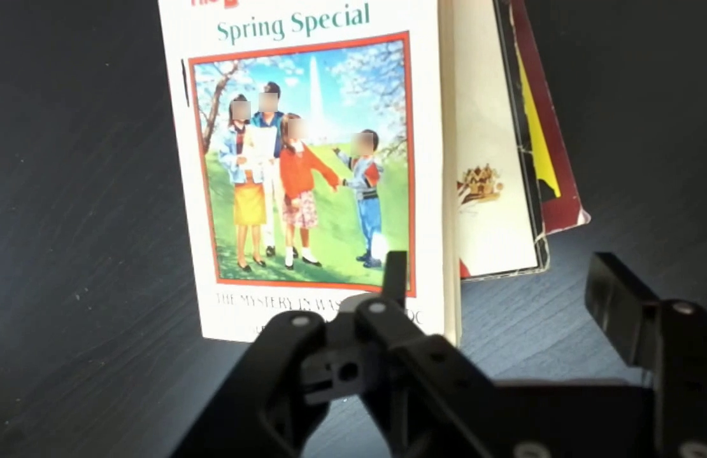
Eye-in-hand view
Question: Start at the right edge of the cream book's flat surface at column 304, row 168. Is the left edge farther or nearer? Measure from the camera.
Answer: farther

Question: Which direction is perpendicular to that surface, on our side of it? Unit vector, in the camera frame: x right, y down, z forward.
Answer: (-0.34, 0.14, -0.93)

